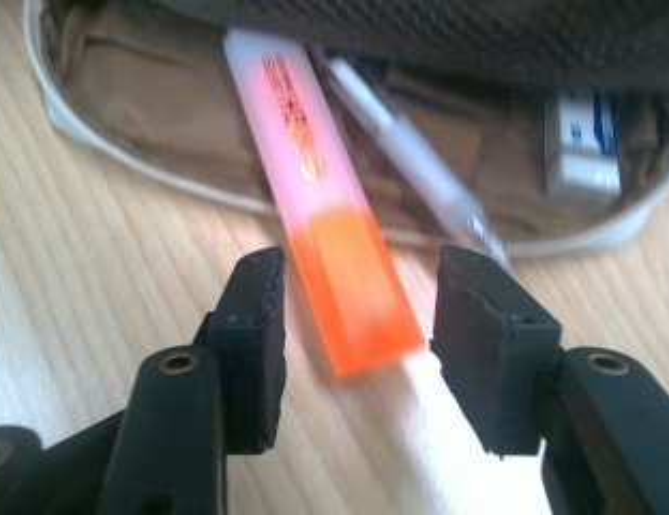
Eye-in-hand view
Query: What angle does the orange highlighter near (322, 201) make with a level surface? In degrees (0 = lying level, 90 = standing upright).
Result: 2 deg
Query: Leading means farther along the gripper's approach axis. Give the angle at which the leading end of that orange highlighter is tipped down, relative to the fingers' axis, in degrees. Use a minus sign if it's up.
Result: -52
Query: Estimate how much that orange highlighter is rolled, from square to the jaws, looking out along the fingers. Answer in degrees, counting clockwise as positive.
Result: -23
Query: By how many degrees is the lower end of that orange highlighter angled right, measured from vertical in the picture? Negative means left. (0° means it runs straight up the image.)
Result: 20
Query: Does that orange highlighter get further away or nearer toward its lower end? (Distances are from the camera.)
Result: nearer
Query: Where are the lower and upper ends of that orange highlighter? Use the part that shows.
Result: (382, 366) and (257, 22)
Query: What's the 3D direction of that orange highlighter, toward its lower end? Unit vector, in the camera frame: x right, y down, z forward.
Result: (0.32, 0.90, -0.31)
